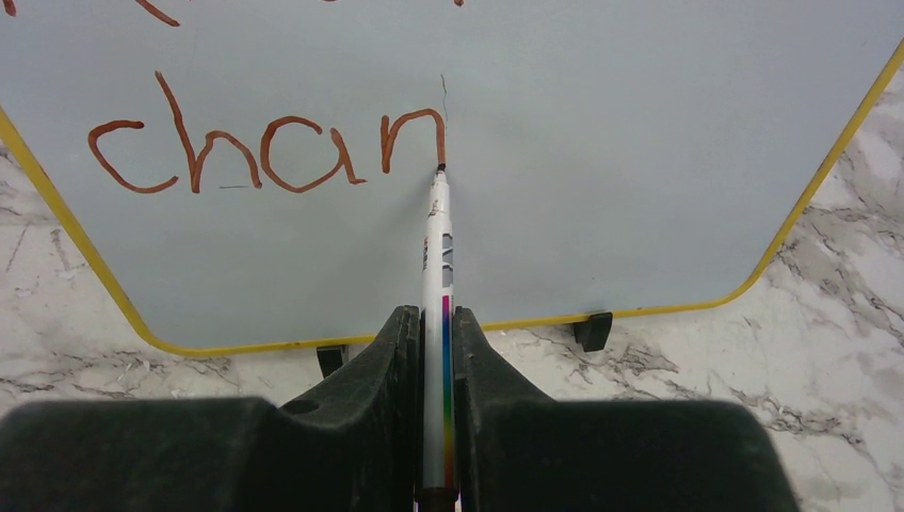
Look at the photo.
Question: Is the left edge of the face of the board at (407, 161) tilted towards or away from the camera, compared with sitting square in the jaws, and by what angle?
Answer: towards by 8 degrees

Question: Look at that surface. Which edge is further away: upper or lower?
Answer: lower

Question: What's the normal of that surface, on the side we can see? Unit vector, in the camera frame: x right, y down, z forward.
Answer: x=0.14, y=0.66, z=-0.74

